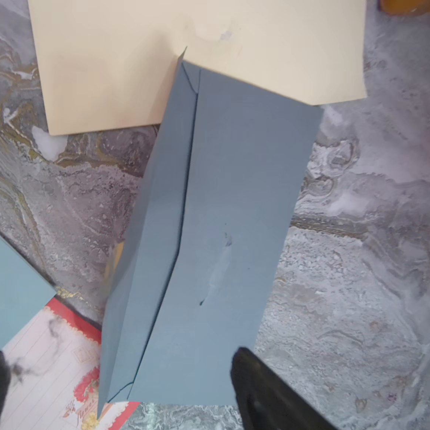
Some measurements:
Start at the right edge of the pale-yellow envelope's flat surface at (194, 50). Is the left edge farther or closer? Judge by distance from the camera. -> Closer
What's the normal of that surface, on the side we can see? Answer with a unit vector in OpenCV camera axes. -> x=0.49, y=0.14, z=-0.86
